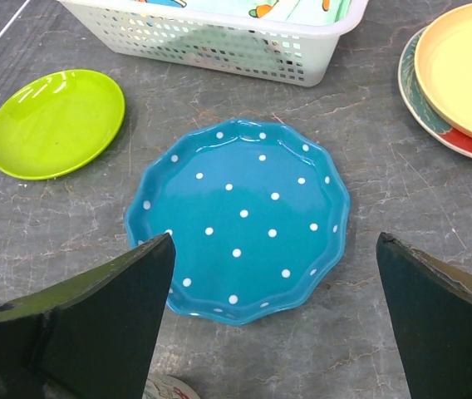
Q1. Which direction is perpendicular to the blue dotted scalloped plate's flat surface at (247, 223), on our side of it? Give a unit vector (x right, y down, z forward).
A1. x=-0.17, y=-0.45, z=-0.87

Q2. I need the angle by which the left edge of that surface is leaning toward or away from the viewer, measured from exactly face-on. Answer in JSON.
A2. {"direction": "away", "degrees": 9}

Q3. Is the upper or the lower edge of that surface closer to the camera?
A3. lower

